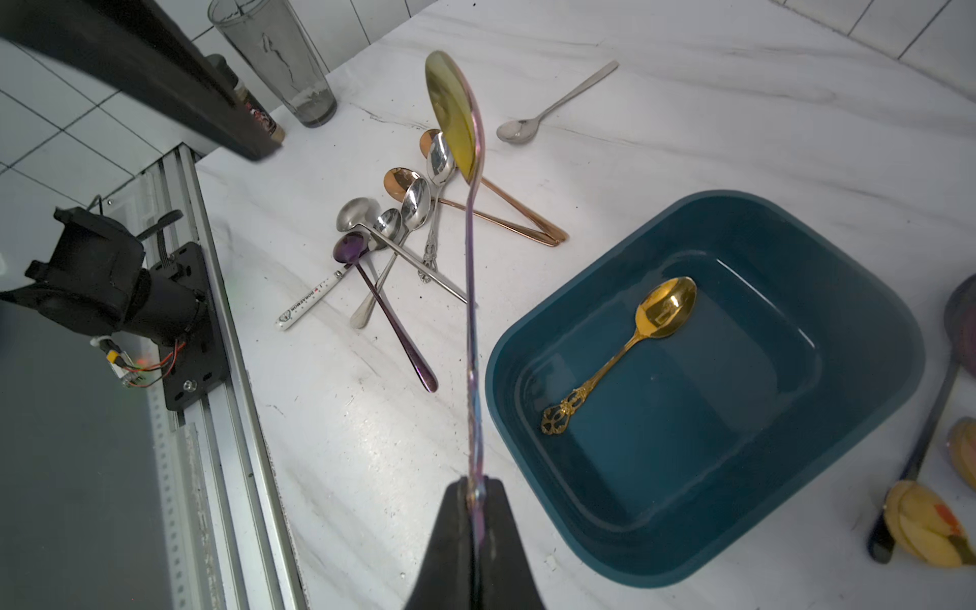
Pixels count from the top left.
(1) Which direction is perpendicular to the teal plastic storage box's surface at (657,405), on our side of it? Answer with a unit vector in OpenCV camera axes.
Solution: [-0.18, -0.35, -0.92]
